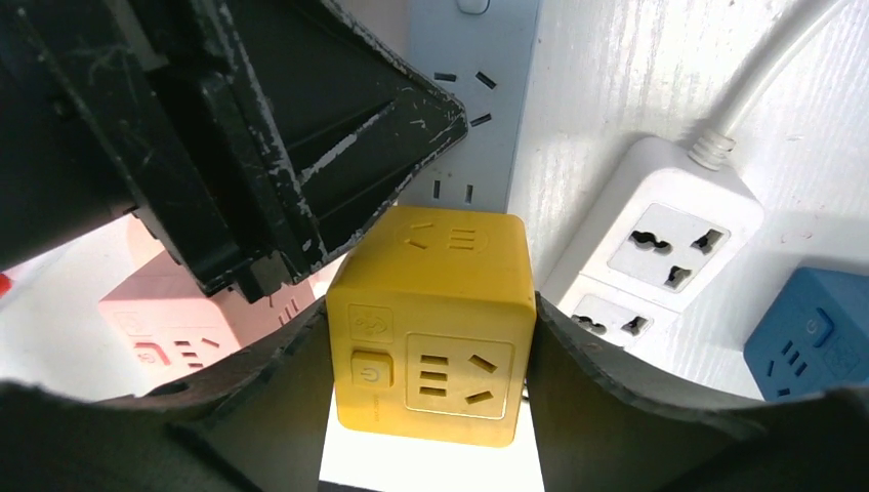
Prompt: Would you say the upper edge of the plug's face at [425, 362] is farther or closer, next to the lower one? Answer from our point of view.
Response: Closer.

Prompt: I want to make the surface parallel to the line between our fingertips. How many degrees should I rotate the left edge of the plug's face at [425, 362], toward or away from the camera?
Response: Turn it 6 deg toward the camera.

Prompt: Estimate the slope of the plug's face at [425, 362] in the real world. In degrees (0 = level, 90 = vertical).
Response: 11 deg.

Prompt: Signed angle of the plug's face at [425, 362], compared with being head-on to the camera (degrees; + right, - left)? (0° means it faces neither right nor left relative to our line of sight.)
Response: -9

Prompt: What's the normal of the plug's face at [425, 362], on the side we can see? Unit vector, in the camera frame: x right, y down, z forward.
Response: (-0.10, 0.40, -0.91)

